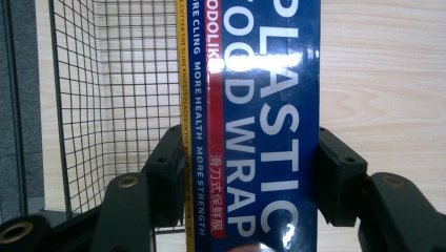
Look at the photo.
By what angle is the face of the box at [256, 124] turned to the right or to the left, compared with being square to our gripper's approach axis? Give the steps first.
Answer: Normal (right, down, forward): (0.13, 0.05, -0.99)
Fingers: (0.00, -0.30, 0.95)
Result: to the right by 8°
